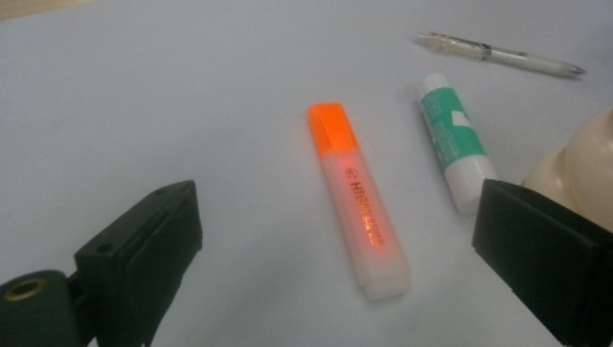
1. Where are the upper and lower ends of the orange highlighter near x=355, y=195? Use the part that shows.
x=323, y=101 and x=389, y=297
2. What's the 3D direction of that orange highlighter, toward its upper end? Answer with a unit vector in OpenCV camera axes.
[-0.21, -0.82, 0.53]
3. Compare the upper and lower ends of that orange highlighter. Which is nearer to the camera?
lower
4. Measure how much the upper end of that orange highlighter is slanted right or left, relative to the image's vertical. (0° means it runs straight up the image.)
left by 19 degrees
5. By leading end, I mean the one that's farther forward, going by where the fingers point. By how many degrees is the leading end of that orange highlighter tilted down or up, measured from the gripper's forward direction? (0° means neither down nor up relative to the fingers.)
up by 40 degrees
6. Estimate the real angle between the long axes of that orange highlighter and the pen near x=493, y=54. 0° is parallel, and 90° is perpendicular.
67 degrees
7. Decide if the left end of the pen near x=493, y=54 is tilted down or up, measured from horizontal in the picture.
up
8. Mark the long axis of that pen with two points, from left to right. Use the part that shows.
x=417, y=37 and x=584, y=74
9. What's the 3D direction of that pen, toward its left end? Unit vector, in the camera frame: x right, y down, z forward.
[-0.98, -0.22, 0.01]
